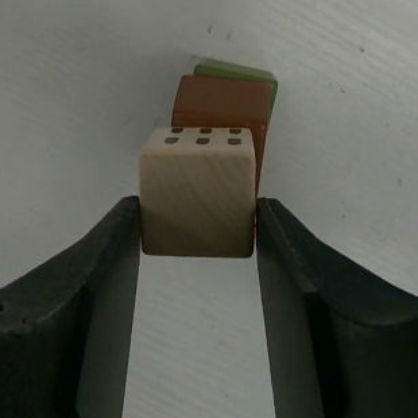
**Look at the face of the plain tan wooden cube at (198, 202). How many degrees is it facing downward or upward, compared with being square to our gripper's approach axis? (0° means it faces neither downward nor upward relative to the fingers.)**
up by 37°

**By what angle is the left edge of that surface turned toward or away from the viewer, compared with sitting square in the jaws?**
away by 2°

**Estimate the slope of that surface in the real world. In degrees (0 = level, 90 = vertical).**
2°

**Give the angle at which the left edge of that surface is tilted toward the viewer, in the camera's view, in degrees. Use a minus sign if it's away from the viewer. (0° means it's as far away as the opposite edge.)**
-4

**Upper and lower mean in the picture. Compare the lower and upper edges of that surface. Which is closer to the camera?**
upper

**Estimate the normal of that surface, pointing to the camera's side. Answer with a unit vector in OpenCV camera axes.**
x=-0.04, y=0.36, z=-0.93

